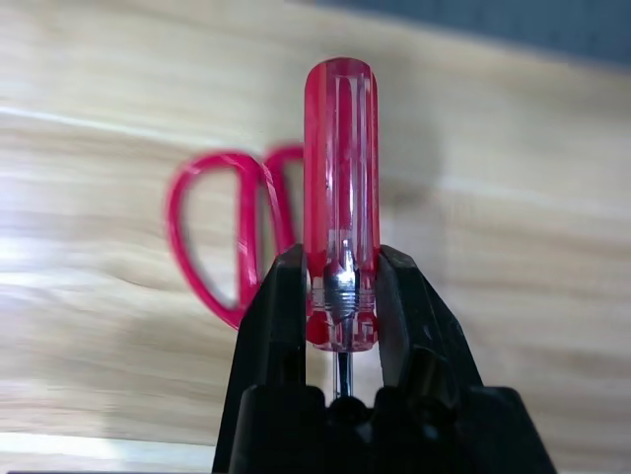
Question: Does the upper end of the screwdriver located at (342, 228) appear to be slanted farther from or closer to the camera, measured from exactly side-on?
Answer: farther

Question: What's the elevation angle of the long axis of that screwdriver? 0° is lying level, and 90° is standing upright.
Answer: 4°

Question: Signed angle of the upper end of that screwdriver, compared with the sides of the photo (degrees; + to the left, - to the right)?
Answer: -1

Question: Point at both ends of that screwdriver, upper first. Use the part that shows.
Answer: (345, 57) and (339, 394)

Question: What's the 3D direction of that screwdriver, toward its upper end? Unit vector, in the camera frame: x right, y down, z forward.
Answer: (0.03, -0.99, 0.17)

